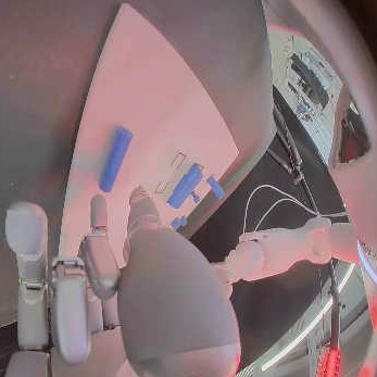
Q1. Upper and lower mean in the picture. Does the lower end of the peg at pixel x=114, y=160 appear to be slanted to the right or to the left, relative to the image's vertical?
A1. To the left

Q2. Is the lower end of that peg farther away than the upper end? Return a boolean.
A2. True

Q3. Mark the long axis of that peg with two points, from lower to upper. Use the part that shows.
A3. x=103, y=191 and x=126, y=129

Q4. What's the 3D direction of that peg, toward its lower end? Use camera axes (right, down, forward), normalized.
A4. (-0.63, 0.71, 0.30)

